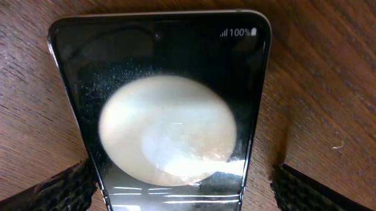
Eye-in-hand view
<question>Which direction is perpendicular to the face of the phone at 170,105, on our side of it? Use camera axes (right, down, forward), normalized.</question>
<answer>[0.00, 0.44, -0.90]</answer>
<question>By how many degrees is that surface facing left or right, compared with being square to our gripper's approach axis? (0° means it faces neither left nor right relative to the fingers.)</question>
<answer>0°</answer>
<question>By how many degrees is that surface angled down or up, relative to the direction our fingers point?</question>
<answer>0°</answer>
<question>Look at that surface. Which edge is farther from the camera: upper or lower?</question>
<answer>the lower edge</answer>
